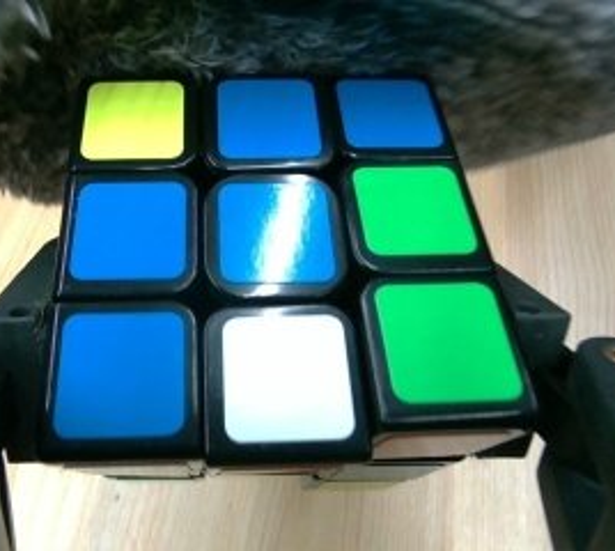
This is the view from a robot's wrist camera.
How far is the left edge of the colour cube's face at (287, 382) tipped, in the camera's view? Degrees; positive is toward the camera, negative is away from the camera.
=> 7
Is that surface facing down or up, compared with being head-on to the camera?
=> up
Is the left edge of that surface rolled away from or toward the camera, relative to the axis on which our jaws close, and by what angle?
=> 1° away
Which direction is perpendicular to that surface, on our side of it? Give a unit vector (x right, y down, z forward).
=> (0.14, -0.40, -0.91)
